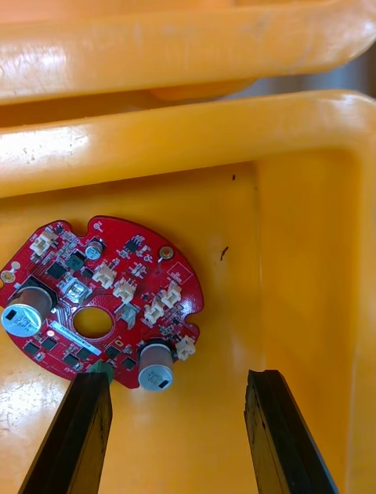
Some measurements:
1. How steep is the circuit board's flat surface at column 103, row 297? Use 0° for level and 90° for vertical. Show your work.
Normal (right, down, forward): x=0.10, y=0.39, z=-0.92
Up: x=0.19, y=0.29, z=-0.94
Result: 8°
